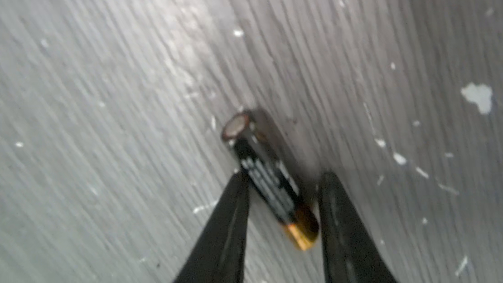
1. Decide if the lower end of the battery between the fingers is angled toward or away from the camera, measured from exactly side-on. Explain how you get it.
Ends: lower 313,245; upper 231,118
Axis, upper to lower (right, down, forward): [0.53, 0.72, 0.44]
Result: away
